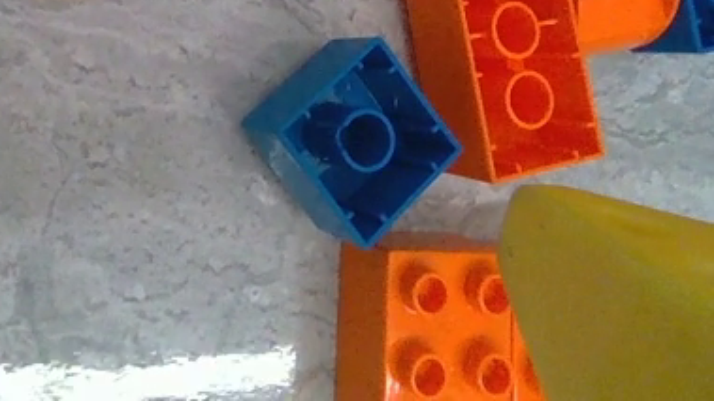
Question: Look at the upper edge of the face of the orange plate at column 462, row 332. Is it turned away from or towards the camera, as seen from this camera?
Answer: Towards.

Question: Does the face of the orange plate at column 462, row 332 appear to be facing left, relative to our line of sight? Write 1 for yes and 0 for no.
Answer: 0

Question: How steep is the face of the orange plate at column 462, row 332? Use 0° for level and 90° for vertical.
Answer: 6°.

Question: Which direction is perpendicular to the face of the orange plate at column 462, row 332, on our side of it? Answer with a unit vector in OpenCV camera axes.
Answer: [0.43, 0.13, -0.90]

